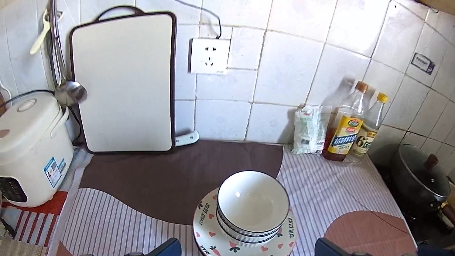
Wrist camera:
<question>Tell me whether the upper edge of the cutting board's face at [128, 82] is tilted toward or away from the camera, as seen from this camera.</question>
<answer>Toward.</answer>
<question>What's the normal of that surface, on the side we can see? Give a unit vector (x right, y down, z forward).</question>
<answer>(0.05, 0.44, -0.90)</answer>
